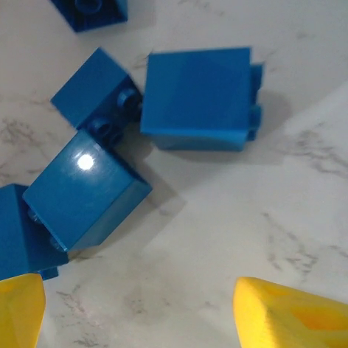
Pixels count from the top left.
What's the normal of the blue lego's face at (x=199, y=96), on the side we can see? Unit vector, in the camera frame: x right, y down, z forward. x=-0.15, y=-0.15, z=-0.98
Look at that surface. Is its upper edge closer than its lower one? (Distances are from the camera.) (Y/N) N
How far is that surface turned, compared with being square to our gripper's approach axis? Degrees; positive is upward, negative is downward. 32
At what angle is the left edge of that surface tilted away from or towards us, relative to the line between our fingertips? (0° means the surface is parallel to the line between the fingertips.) 15 deg away
